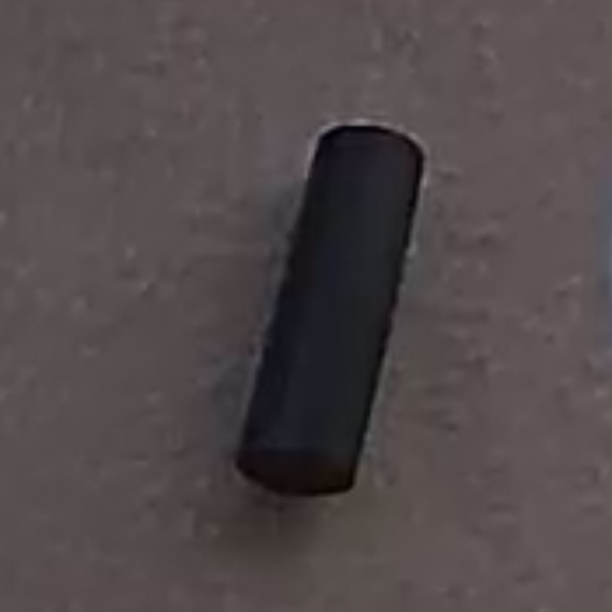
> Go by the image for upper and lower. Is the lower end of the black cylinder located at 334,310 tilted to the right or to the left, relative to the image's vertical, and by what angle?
To the left by 13°
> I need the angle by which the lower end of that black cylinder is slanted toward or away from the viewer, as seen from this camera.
Toward the viewer by 23°
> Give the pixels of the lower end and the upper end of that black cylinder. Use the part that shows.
288,495 and 377,125
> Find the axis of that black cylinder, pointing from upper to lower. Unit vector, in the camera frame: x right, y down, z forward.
x=-0.20, y=0.90, z=-0.39
